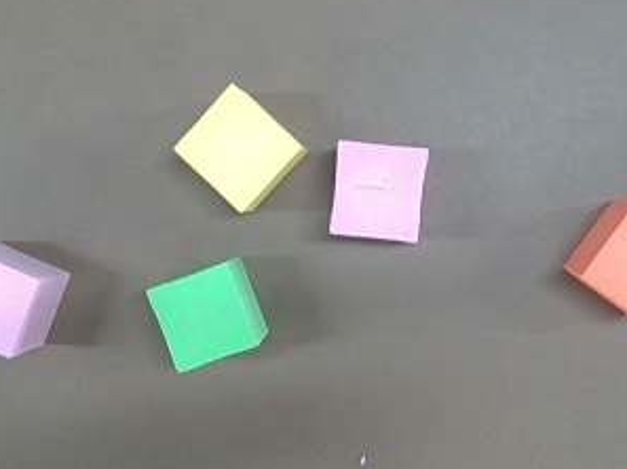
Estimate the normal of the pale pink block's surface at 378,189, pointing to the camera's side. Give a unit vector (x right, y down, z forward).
[-0.10, 0.05, -0.99]
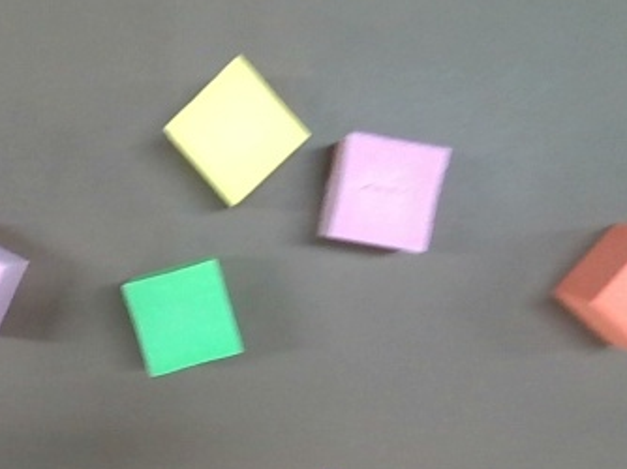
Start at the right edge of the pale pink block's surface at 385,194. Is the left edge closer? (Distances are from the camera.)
Yes.
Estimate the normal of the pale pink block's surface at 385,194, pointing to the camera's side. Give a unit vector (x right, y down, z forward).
[0.10, 0.02, -0.99]
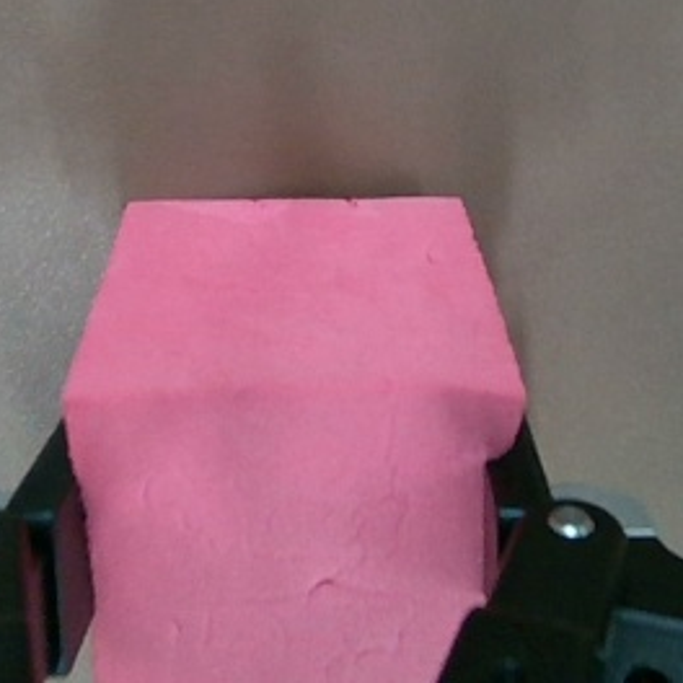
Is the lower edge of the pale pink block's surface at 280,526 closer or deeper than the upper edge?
Deeper.
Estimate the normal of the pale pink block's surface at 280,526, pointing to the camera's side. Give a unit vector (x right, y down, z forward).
[0.09, 0.39, -0.92]
